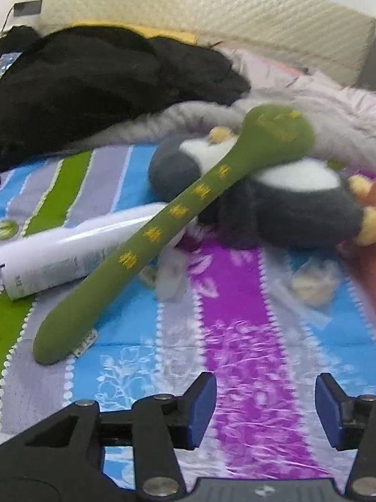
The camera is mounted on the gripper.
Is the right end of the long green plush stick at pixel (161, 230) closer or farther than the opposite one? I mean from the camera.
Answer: farther
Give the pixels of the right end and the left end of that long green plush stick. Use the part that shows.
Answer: (301, 114) and (36, 361)
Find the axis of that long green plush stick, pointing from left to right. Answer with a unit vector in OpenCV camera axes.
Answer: [0.64, -0.64, 0.43]
